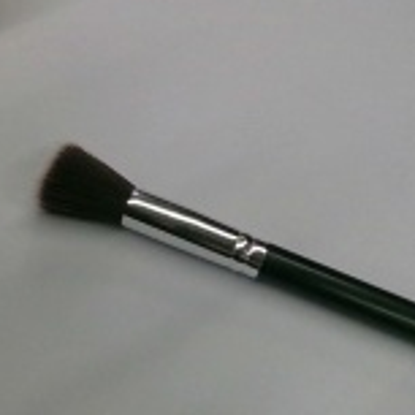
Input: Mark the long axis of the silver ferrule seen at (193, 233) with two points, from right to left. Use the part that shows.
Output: (262, 261) and (125, 206)
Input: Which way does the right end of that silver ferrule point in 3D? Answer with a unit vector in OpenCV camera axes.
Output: x=0.94, y=0.35, z=0.01
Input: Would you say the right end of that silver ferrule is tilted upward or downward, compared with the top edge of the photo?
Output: downward
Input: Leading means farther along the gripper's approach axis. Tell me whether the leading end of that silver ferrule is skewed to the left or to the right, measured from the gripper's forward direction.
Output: to the left
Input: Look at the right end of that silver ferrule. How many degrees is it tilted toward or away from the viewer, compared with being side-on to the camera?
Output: 0°
